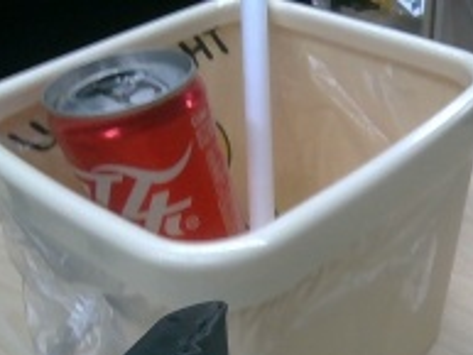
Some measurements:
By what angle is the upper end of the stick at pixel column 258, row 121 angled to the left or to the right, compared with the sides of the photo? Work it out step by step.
Ends: upper column 253, row 0; lower column 264, row 228
Result: left by 3 degrees
